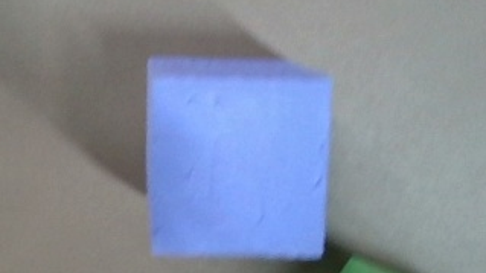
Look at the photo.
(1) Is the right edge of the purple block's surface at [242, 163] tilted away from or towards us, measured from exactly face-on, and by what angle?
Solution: 9 degrees away
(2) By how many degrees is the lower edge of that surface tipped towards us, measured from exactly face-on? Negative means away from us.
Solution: -17
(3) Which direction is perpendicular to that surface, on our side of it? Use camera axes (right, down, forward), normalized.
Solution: x=0.14, y=0.25, z=-0.96
